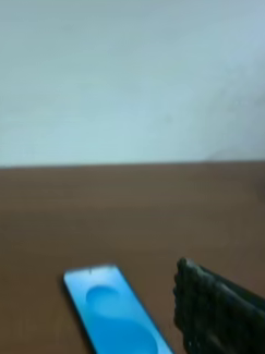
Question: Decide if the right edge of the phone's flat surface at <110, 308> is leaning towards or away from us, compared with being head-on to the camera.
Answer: Away.

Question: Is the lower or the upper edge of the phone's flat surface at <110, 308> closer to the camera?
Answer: Lower.

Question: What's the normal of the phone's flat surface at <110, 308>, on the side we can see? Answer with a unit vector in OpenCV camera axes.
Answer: (0.16, -0.86, -0.49)

